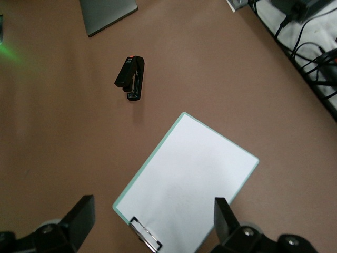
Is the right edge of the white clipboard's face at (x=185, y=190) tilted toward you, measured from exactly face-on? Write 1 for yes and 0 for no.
1

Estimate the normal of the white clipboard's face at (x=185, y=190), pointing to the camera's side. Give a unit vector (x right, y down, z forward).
(-0.29, -0.32, -0.90)

